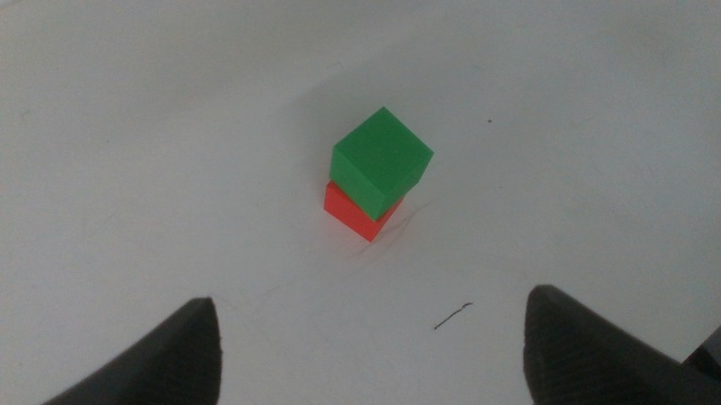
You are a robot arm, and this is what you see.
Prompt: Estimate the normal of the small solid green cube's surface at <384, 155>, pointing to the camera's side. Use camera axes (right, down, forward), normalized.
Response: x=0.10, y=-0.28, z=-0.96

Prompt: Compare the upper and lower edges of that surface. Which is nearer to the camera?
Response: the lower edge

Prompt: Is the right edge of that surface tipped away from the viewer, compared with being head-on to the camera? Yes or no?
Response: yes

